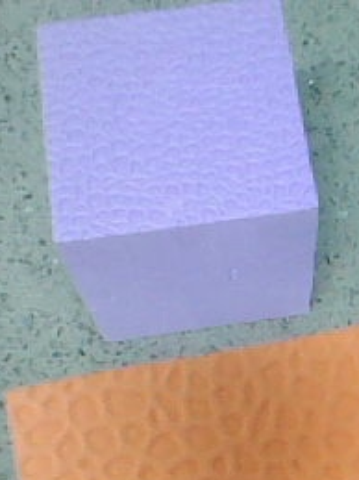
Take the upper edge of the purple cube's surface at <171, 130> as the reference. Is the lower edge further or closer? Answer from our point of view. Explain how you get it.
Normal (right, down, forward): [-0.12, -0.49, -0.86]
Result: closer
